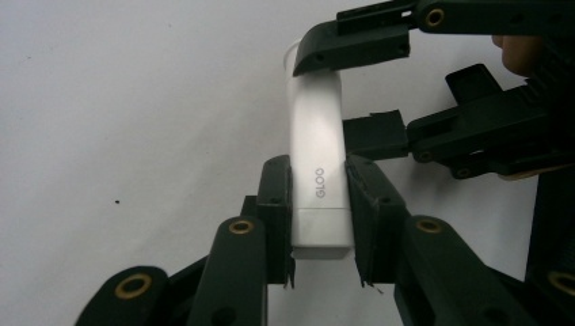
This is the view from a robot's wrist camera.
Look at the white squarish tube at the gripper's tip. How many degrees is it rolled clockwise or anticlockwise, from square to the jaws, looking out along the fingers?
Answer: anticlockwise by 2°
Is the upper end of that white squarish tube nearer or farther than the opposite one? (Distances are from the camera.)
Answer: farther
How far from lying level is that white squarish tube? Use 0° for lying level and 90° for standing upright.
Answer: 8°
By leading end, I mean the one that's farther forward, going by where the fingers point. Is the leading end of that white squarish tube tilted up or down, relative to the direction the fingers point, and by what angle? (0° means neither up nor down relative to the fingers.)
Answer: up by 51°
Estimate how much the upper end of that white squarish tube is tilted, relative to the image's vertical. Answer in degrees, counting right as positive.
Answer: -4
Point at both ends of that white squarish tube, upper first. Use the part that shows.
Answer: column 309, row 41 and column 326, row 259
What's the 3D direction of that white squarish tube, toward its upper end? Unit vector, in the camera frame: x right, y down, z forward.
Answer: (-0.03, -0.93, 0.37)
